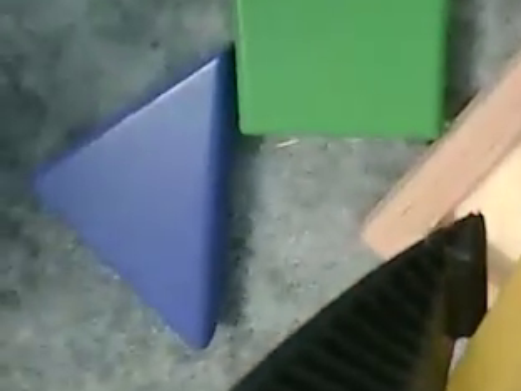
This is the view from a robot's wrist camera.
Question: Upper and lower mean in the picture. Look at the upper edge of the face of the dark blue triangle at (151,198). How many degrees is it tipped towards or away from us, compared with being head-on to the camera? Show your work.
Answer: Normal (right, down, forward): (-0.35, 0.40, -0.85)
Result: 26° towards us

